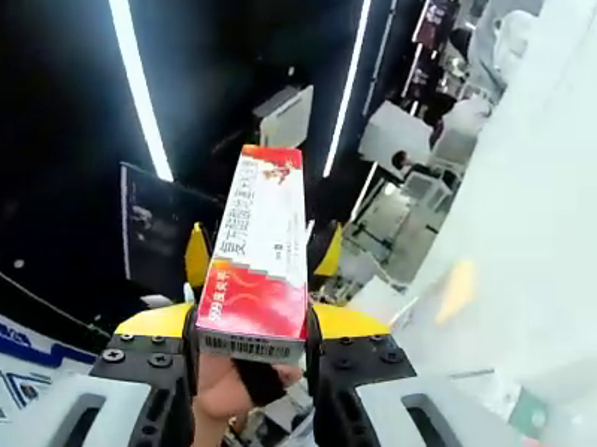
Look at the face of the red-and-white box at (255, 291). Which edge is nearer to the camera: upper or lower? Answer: lower
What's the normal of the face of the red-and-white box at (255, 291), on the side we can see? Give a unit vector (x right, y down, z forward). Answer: [0.15, -0.74, -0.66]
